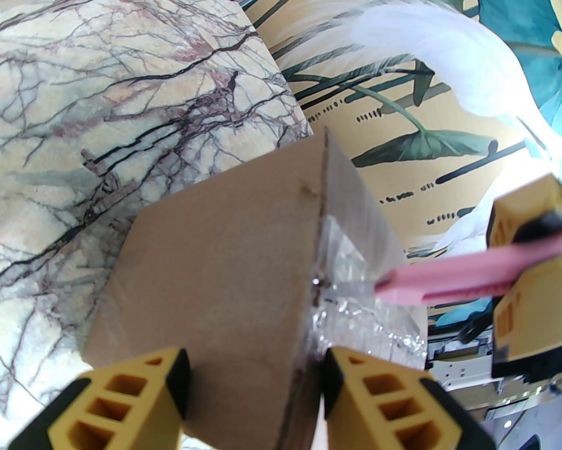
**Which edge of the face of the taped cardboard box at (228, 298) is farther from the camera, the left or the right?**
The left edge

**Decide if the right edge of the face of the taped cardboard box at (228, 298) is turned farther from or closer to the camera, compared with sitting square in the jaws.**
Closer to the camera

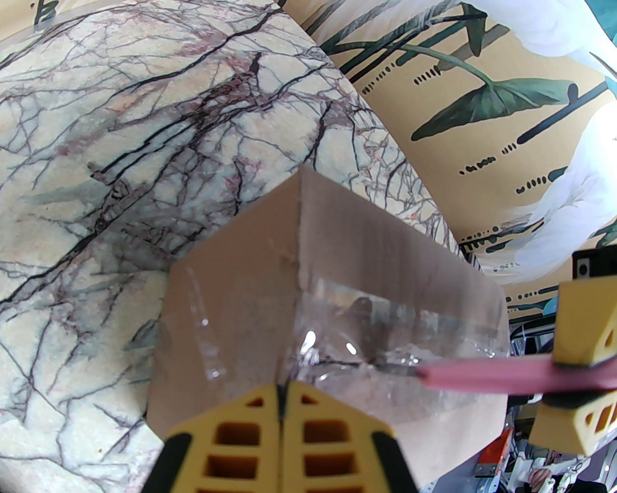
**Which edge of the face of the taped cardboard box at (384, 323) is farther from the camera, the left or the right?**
The right edge

